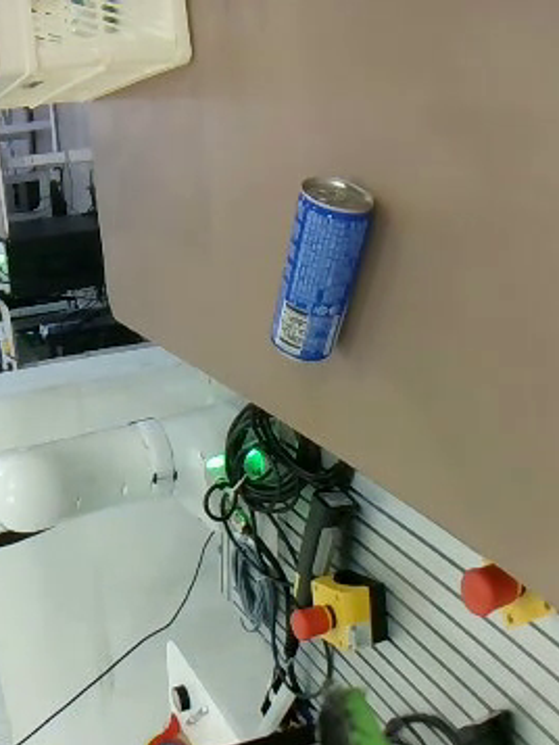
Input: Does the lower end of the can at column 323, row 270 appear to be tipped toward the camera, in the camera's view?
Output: no
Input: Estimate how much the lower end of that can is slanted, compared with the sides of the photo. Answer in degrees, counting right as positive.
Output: -13
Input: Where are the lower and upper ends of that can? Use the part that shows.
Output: column 302, row 361 and column 343, row 179
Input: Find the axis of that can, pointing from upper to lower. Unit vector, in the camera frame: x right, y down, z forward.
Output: (-0.18, 0.79, 0.58)
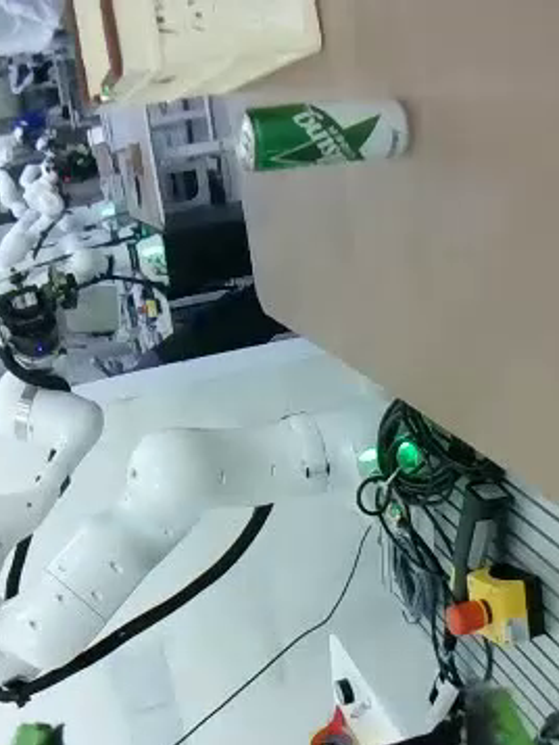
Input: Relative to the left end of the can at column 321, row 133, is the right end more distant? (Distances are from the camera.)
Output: yes
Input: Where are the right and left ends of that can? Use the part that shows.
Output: column 406, row 130 and column 235, row 139
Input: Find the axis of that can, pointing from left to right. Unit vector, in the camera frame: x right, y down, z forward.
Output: (0.94, -0.16, 0.28)
